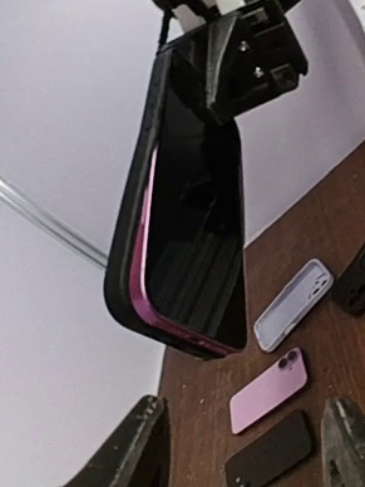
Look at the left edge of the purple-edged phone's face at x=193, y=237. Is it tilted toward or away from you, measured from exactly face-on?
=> toward me
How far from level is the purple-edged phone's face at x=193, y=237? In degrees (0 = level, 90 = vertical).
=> 71 deg
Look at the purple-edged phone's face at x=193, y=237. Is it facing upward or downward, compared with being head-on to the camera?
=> upward
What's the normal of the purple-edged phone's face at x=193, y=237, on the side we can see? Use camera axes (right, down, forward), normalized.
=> (0.79, -0.27, -0.55)
